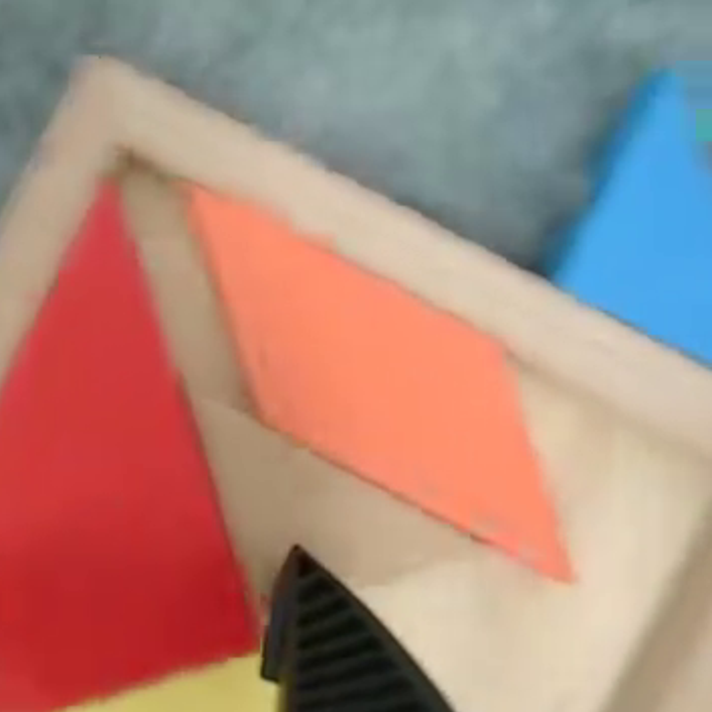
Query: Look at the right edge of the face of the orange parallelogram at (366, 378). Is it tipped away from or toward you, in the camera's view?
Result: away
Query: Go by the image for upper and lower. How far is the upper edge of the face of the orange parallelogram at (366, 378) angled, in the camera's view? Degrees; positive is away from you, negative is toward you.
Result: 2
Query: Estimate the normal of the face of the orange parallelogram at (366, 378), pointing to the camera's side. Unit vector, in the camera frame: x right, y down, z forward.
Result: [0.31, -0.05, -0.95]
